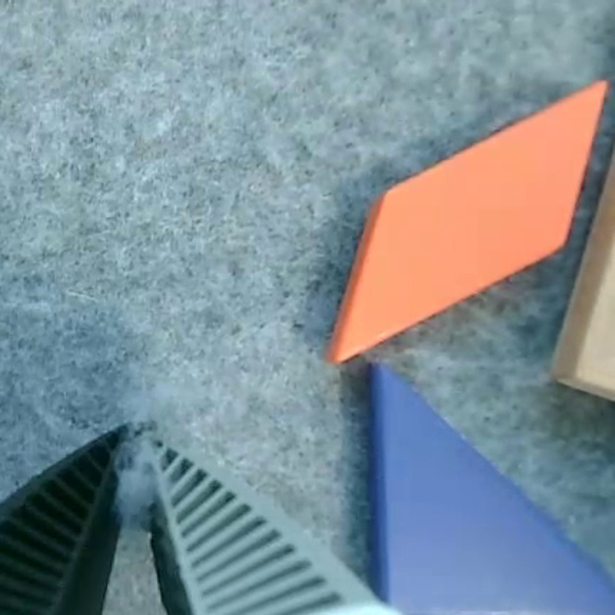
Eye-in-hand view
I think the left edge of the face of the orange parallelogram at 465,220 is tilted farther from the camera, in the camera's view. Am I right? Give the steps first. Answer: Normal (right, down, forward): x=0.20, y=-0.11, z=-0.97
Result: No.
